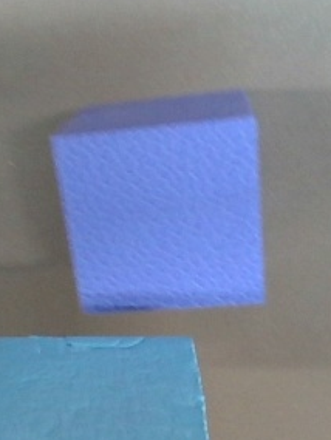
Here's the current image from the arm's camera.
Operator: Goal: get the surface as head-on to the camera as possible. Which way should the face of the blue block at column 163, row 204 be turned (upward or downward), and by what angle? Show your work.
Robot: Normal (right, down, forward): [-0.07, 0.39, -0.92]
Result: turn it up by 21 deg
